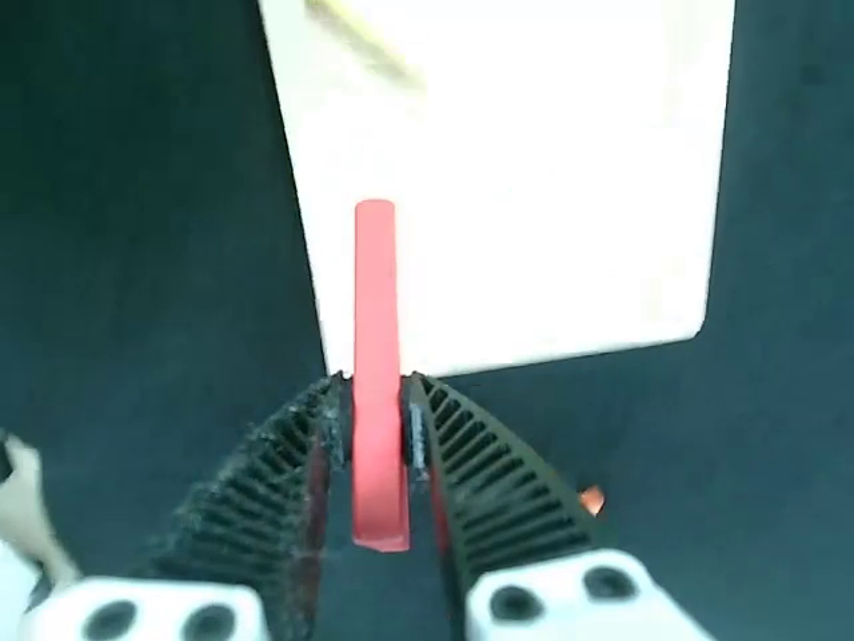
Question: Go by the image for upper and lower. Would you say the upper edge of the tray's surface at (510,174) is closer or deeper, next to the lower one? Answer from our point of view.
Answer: Closer.

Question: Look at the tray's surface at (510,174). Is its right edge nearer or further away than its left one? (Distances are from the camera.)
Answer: Further away.

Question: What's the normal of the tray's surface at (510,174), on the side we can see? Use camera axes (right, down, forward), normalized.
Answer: x=0.14, y=0.42, z=-0.90

